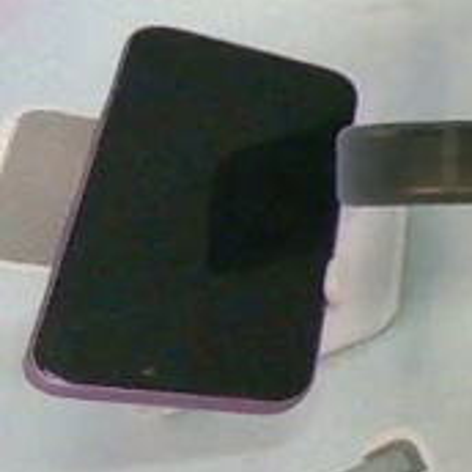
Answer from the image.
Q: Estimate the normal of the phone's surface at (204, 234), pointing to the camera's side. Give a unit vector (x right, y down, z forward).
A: [0.24, -0.52, -0.82]
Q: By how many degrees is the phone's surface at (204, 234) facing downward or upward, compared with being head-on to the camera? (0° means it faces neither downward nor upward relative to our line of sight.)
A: 33 degrees up.
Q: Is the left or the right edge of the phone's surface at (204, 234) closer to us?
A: Left.
